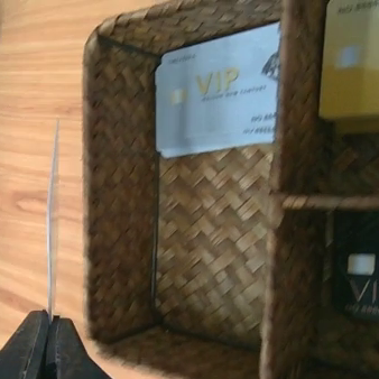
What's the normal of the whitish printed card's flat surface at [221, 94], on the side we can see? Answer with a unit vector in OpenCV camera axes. (-0.50, 0.07, -0.86)
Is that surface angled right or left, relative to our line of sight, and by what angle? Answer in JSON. {"direction": "left", "degrees": 27}
